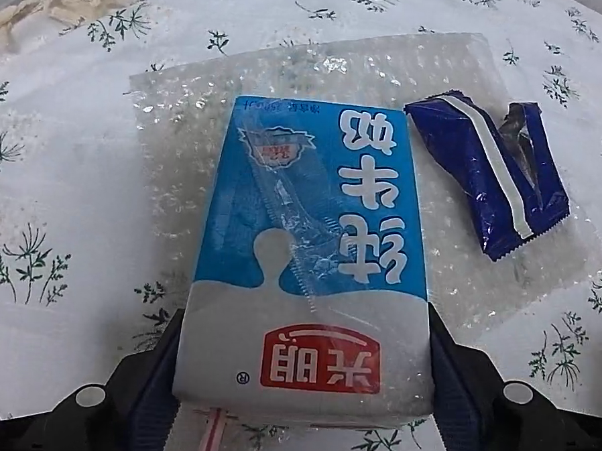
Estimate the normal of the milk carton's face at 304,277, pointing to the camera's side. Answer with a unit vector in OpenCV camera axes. (0.10, -0.45, -0.89)
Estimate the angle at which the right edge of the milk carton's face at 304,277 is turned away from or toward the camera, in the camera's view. away by 6 deg
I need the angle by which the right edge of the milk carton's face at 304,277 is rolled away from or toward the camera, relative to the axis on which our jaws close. away by 5 deg
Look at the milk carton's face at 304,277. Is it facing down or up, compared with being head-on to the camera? up
